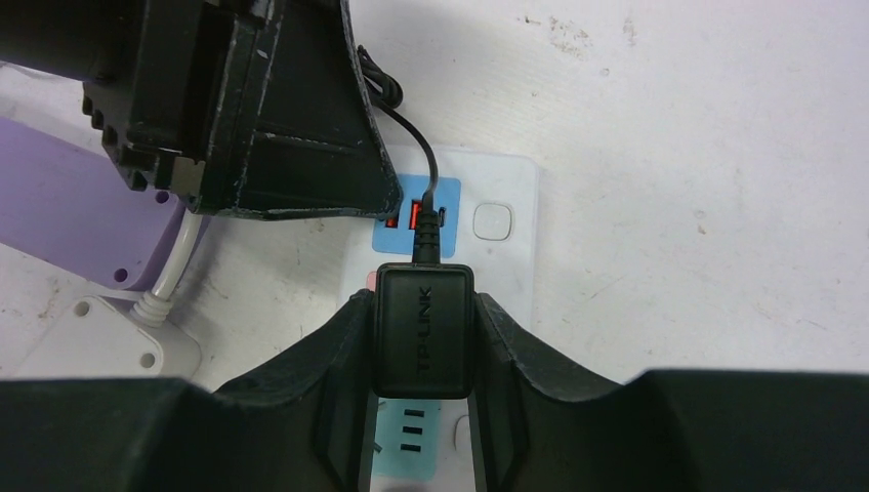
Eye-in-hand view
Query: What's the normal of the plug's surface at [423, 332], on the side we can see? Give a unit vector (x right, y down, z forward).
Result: x=0.04, y=-0.23, z=-0.97
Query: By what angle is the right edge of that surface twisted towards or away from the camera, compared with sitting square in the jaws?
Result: 1° away
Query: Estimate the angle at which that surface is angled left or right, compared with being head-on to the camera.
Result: 1° right
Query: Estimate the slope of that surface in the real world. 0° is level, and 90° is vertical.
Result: 4°
